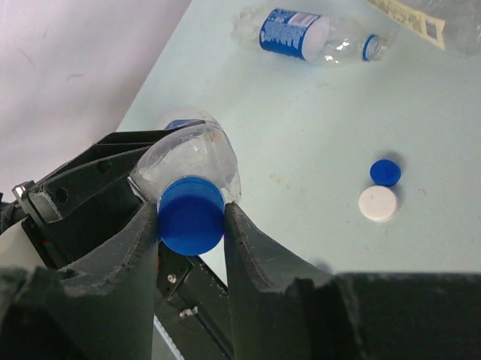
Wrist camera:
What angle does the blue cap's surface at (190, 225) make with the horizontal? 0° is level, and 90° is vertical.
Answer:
48 degrees
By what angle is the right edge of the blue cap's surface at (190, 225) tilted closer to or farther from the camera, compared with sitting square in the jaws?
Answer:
2 degrees closer
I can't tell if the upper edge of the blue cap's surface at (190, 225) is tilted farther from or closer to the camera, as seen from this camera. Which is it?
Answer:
closer
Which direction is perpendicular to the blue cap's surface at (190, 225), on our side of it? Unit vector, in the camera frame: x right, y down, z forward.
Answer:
[0.09, 0.28, -0.96]
